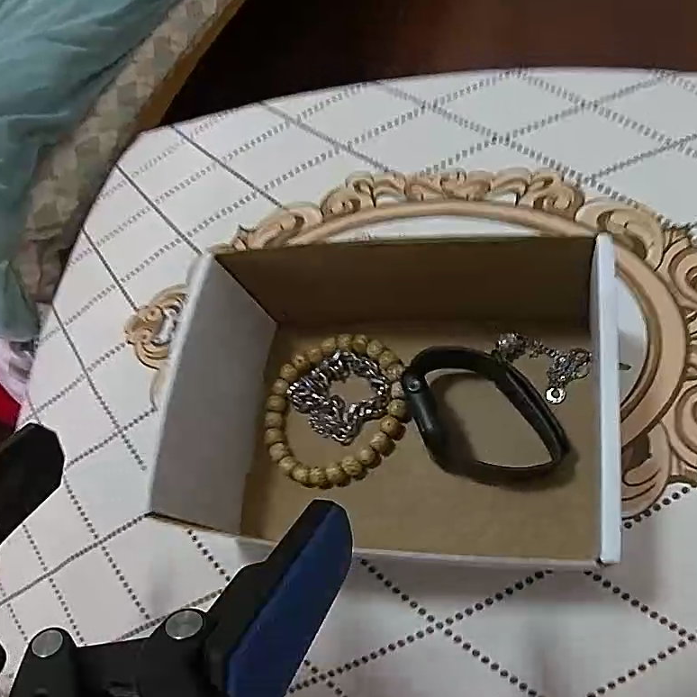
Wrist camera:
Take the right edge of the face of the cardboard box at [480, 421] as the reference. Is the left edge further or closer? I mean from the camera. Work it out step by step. Normal (right, down, forward): [-0.36, -0.38, -0.85]
Result: Further
